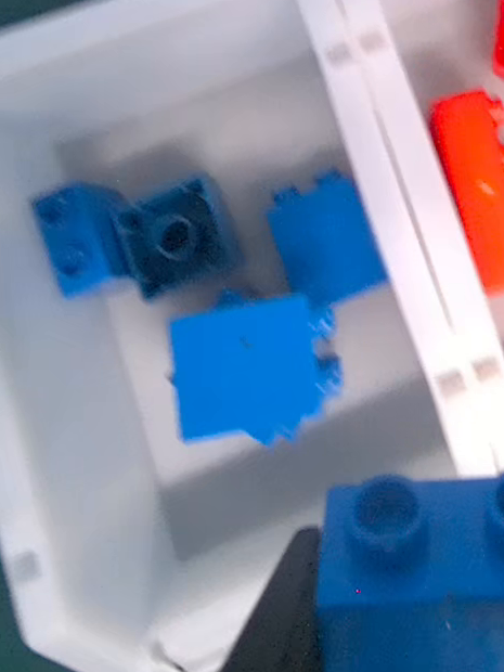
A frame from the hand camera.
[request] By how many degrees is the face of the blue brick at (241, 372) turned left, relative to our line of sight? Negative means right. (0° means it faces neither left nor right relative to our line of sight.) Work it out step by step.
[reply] Normal (right, down, forward): (-0.20, 0.15, -0.97)
Result: 12
